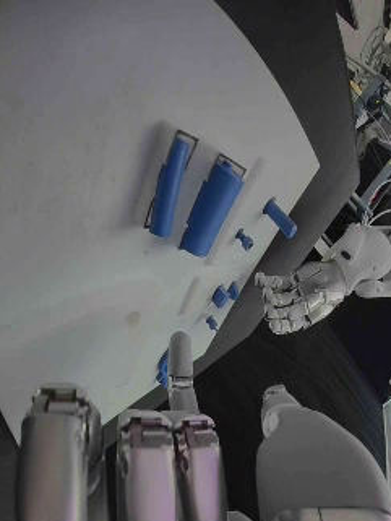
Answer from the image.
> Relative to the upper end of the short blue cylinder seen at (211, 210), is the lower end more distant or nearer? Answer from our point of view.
More distant
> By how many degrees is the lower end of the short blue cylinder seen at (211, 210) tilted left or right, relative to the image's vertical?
25° left
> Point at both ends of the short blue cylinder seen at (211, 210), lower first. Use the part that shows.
(191, 253) and (232, 166)
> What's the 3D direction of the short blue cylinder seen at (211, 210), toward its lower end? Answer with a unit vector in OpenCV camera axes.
[-0.43, 0.80, 0.42]
